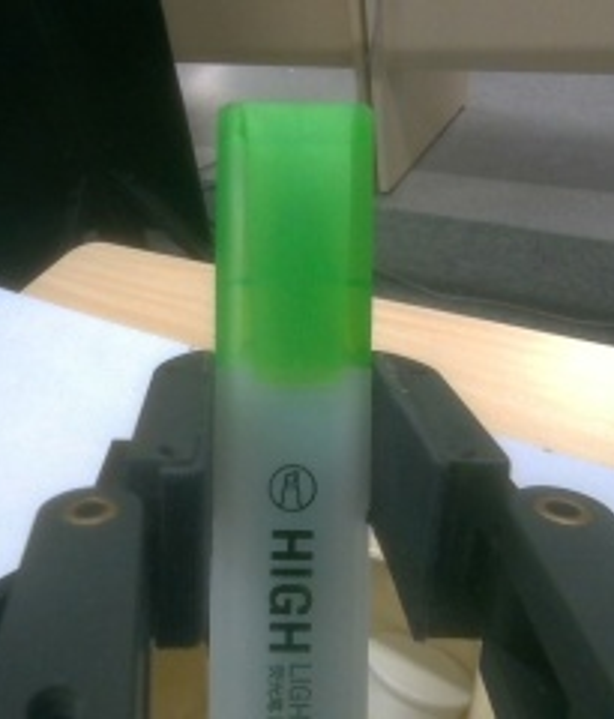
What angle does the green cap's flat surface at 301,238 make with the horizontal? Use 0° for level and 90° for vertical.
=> 47°
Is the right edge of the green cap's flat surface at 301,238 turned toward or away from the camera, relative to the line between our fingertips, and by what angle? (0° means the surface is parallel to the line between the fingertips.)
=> 3° toward the camera
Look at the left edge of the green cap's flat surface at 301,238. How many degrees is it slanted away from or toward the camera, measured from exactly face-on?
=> 4° toward the camera
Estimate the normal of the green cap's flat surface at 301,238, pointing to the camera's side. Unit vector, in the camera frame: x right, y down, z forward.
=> x=0.07, y=0.03, z=-1.00
